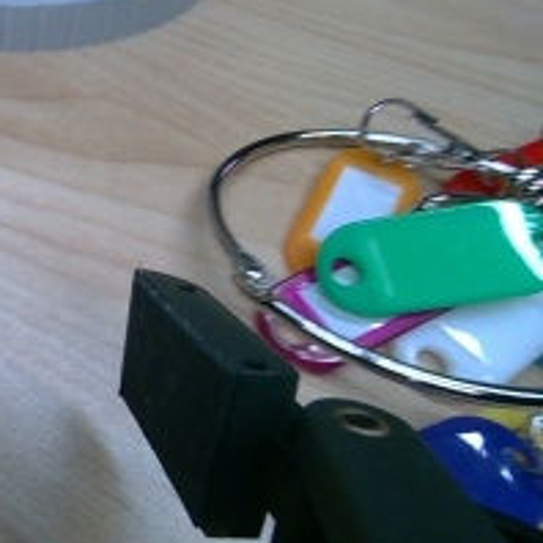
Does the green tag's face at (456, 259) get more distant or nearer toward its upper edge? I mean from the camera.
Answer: More distant.
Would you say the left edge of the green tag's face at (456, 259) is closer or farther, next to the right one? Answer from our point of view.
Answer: Closer.
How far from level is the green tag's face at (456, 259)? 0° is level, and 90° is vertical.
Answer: 19 degrees.
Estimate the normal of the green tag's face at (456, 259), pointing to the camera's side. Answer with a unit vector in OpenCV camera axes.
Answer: x=0.32, y=-0.27, z=-0.91
